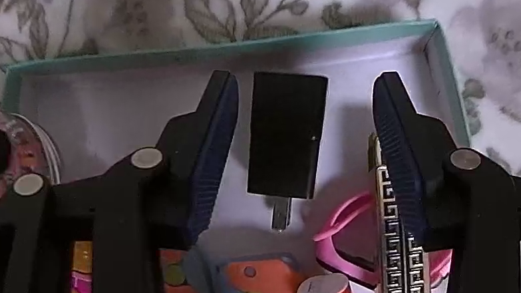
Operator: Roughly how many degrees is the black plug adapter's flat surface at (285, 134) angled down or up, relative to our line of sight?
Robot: up by 3°
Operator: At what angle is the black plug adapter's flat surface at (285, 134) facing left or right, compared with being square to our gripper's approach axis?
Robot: left by 6°
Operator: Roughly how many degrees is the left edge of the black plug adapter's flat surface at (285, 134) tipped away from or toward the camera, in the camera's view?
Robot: away by 7°
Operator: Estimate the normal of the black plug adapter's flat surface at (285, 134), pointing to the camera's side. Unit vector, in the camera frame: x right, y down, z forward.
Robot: [-0.17, -0.03, -0.98]
